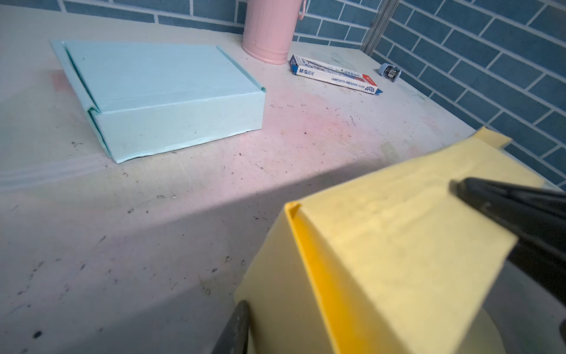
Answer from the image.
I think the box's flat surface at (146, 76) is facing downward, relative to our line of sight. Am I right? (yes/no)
No

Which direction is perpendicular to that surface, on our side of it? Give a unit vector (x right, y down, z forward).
x=0.30, y=-0.66, z=-0.69

